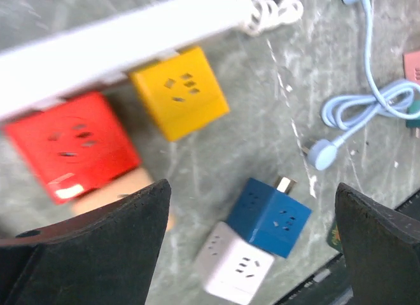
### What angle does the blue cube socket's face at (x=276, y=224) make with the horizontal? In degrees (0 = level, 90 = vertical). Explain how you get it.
Normal (right, down, forward): x=0.31, y=0.11, z=-0.94
Up: x=0.31, y=0.11, z=-0.94
Result: 0°

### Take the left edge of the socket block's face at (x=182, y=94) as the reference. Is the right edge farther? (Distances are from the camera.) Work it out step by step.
Normal (right, down, forward): x=0.30, y=0.12, z=-0.94
Result: yes

